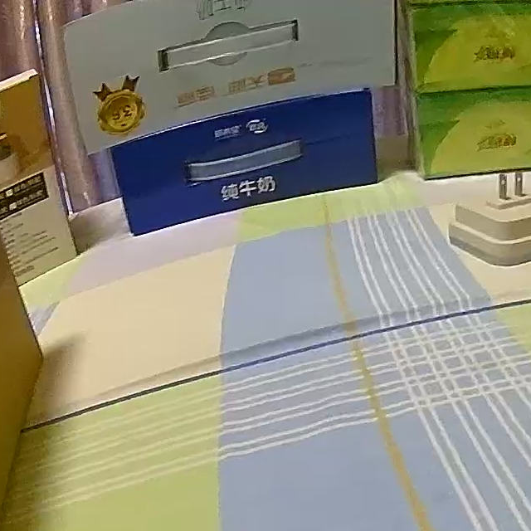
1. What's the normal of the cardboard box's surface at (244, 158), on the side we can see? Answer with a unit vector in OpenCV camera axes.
x=-0.02, y=0.33, z=-0.94
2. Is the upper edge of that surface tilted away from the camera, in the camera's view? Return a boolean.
False
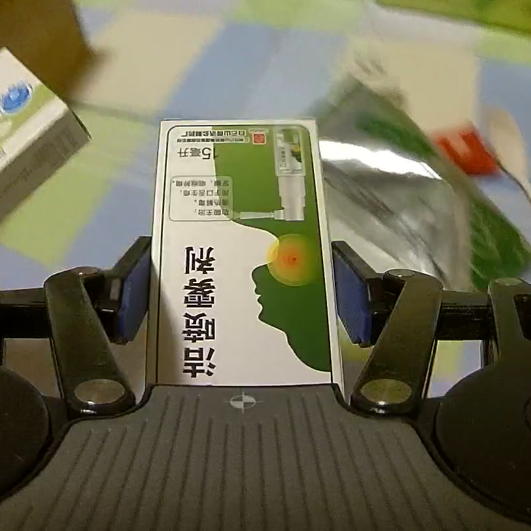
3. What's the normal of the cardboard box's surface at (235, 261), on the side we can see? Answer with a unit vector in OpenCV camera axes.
x=0.02, y=-0.36, z=-0.93
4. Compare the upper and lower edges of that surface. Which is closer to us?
The lower edge
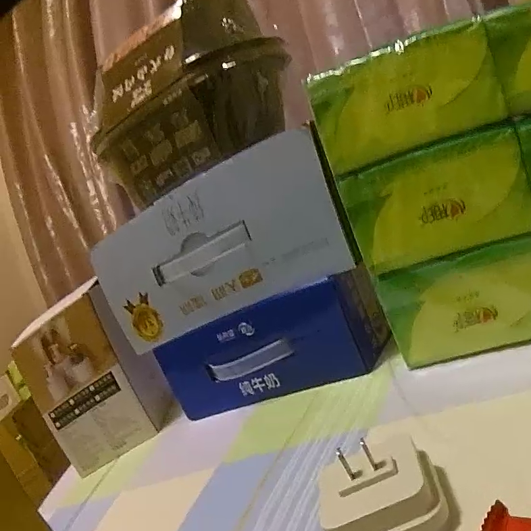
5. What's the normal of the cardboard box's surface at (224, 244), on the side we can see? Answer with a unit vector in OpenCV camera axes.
x=-0.44, y=0.31, z=-0.84
